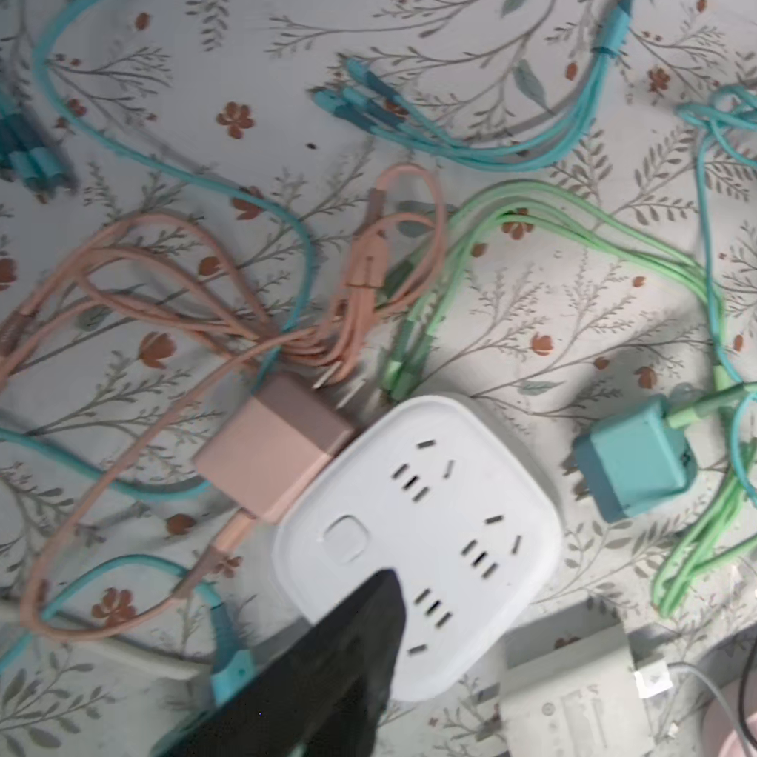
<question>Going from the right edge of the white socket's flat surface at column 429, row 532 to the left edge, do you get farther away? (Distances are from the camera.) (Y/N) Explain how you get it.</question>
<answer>Normal (right, down, forward): [-0.34, -0.01, -0.94]
Result: Y</answer>
